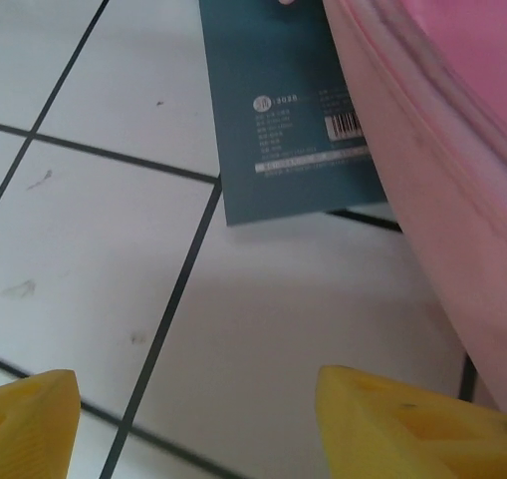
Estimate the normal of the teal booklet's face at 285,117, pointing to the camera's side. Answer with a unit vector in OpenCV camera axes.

[-0.08, -0.33, -0.94]

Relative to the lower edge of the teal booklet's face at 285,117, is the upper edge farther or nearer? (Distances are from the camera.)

farther

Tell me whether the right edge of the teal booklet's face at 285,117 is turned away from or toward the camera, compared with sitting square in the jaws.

toward

